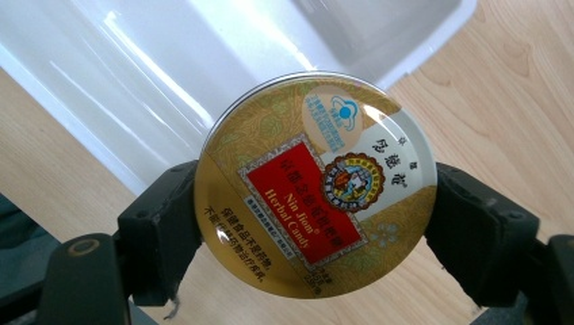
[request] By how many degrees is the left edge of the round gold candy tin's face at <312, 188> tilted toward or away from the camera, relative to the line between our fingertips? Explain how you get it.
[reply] Normal (right, down, forward): [0.03, 0.28, -0.96]
Line between the fingertips: [1.00, 0.01, 0.01]
Result: 2 deg toward
